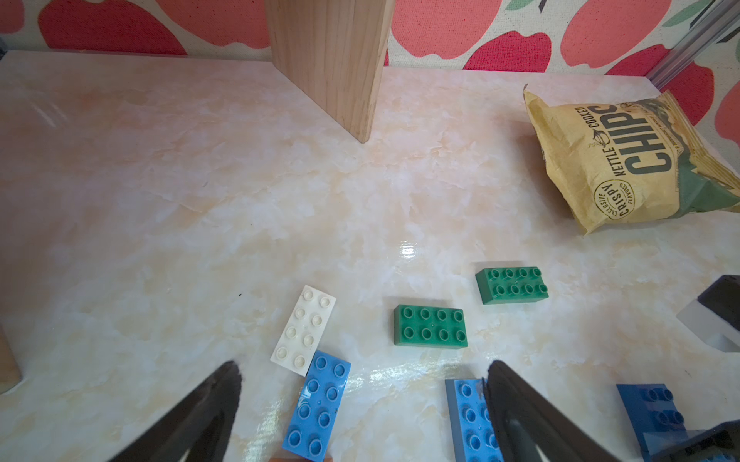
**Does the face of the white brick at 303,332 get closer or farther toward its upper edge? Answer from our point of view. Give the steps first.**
Normal (right, down, forward): (0.15, -0.48, -0.87)
Result: farther

